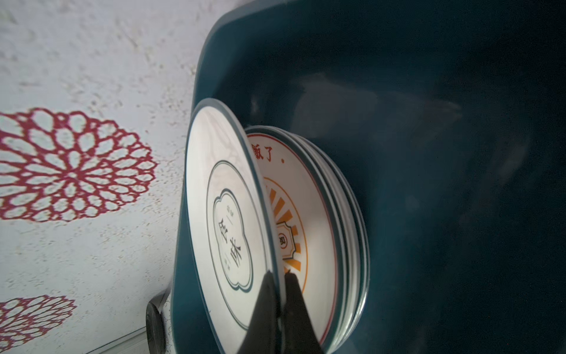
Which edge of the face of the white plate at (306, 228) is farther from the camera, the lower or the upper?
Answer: the lower edge
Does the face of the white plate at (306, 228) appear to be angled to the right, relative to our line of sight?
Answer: no
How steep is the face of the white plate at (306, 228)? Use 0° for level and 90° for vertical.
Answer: 6°
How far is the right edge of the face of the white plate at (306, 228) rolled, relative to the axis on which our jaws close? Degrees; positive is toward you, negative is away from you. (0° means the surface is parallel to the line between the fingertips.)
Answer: 51
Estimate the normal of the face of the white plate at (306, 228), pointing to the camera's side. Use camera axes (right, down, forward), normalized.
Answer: (-0.76, 0.09, -0.64)
